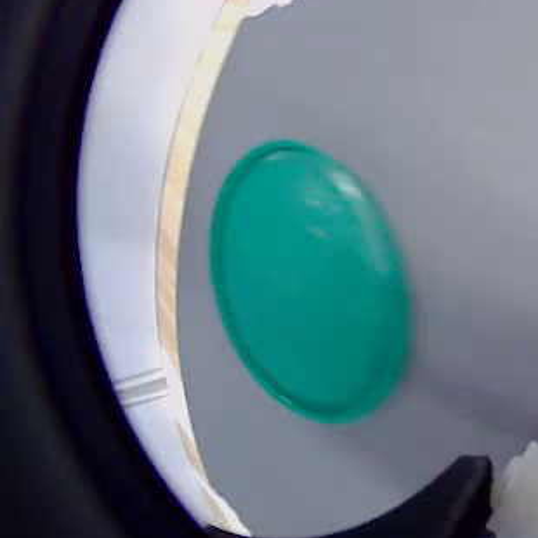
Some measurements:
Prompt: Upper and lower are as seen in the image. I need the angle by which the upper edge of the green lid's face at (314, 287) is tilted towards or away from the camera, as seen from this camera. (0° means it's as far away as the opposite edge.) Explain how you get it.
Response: Normal (right, down, forward): [-0.69, 0.10, -0.72]
Result: towards the camera by 9°

